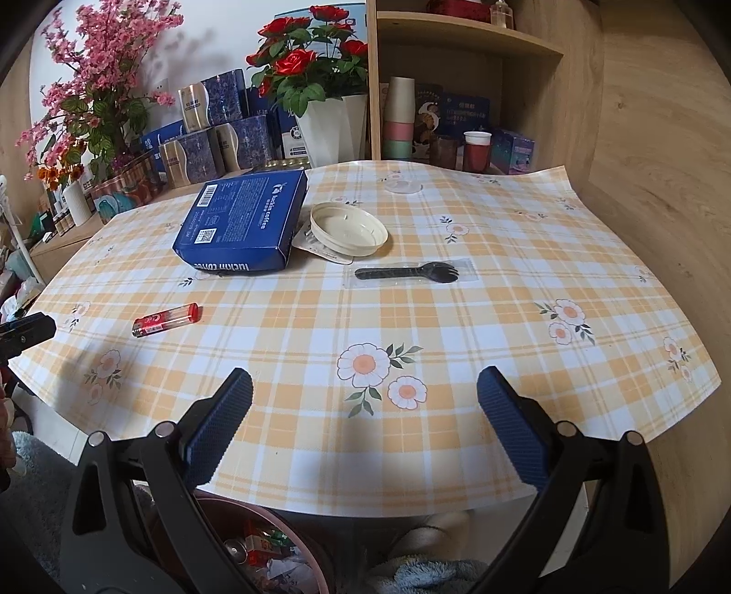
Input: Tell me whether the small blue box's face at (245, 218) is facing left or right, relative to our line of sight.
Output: Left
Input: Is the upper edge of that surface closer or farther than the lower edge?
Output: Farther
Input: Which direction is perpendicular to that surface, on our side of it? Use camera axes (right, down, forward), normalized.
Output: [-0.13, -0.38, -0.92]
